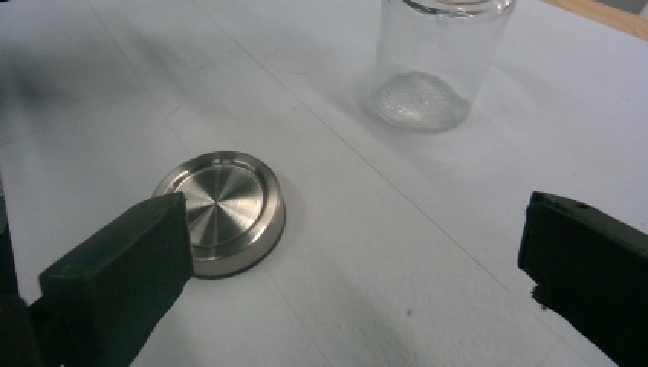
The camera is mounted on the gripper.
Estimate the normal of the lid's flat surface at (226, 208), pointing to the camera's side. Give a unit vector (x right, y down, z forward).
(-0.02, -0.58, -0.81)

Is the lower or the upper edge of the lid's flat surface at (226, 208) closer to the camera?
Lower

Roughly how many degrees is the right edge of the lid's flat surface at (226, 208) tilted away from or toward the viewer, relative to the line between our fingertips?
Toward by 2 degrees

